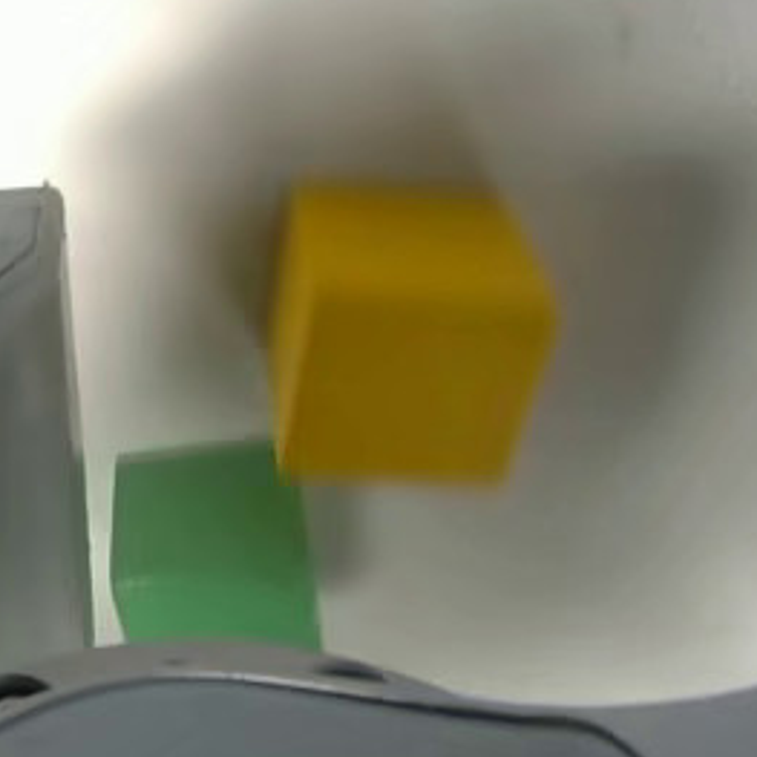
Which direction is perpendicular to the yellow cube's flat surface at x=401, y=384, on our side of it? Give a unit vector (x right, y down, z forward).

x=0.11, y=0.57, z=-0.81

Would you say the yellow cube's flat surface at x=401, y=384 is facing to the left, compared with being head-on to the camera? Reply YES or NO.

NO

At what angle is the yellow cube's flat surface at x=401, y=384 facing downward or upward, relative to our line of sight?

35° downward

